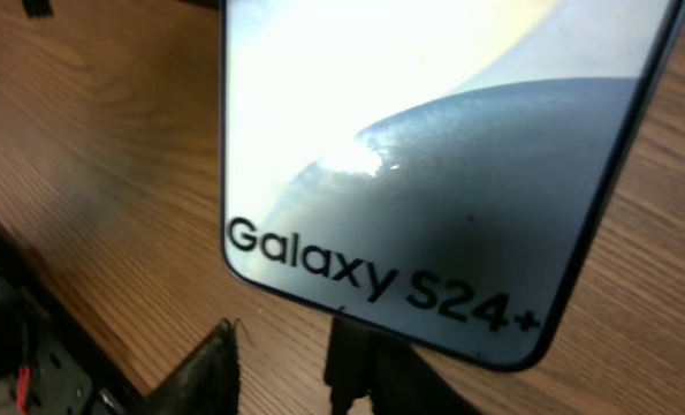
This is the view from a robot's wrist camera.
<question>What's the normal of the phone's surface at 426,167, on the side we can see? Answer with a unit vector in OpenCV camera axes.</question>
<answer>[-0.29, 0.32, -0.90]</answer>
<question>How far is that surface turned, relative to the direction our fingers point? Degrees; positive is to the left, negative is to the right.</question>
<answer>21</answer>
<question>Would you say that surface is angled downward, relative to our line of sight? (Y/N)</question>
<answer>Y</answer>
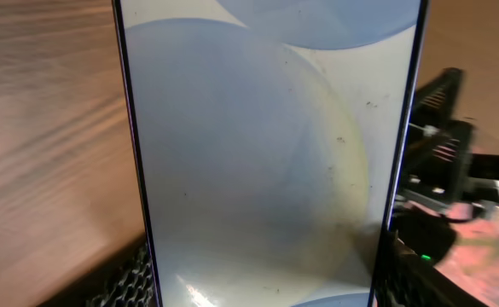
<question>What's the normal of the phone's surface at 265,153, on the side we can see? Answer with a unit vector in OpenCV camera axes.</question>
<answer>[0.01, 0.34, -0.94]</answer>
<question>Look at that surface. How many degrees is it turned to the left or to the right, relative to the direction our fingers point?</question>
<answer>Right by 2°</answer>
